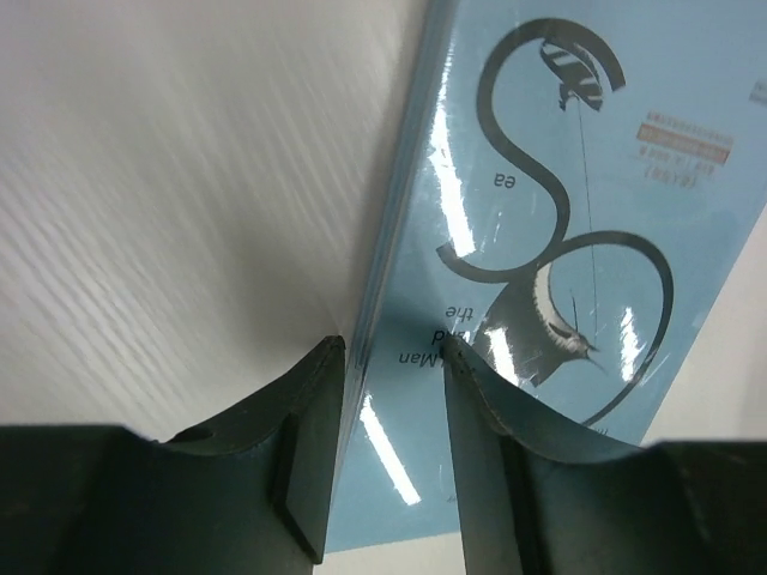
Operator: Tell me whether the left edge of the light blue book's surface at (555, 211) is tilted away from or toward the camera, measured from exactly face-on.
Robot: Toward.
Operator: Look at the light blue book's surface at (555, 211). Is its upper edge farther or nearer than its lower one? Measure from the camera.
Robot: Nearer.
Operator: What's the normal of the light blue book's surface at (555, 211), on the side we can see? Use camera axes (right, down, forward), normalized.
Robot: x=0.32, y=0.41, z=-0.86
